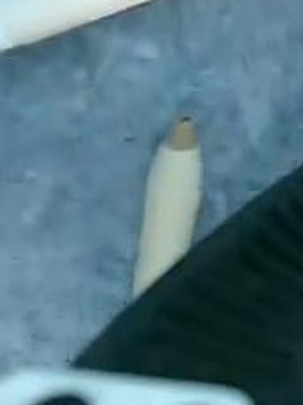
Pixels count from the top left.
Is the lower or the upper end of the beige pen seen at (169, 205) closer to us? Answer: The upper end
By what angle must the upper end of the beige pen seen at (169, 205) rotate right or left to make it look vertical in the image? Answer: Turn it 12 degrees left
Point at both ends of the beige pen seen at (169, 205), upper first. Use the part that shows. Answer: (188, 120) and (150, 296)
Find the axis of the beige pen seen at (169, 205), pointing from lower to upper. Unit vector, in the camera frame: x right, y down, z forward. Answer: [0.13, -0.81, -0.58]
